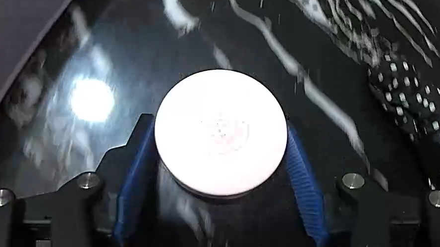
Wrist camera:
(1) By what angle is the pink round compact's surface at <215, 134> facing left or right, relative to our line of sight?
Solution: 2° right
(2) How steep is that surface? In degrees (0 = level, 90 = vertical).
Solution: 6°
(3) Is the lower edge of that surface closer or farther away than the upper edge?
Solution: closer
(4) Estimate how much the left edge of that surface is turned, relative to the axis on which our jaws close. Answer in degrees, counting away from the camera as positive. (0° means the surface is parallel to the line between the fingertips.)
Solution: -2
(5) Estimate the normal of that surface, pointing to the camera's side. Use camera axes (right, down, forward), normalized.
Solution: x=0.05, y=-0.33, z=-0.94
